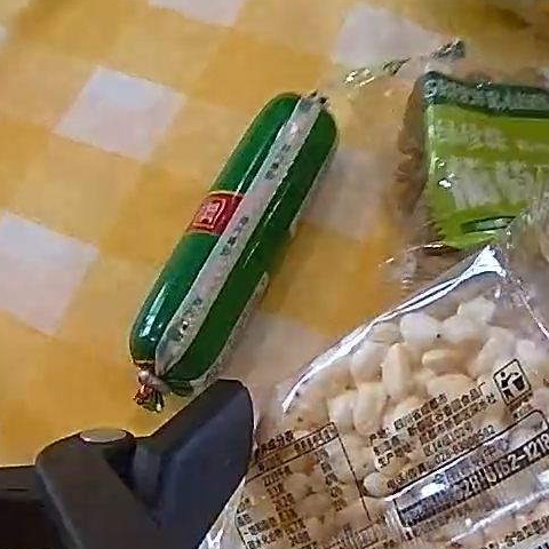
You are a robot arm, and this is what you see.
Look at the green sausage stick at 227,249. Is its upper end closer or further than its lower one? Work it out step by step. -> Ends: upper 315,93; lower 144,406
Axis, lower to upper (right, down, forward): (0.42, -0.82, 0.38)
Result: further
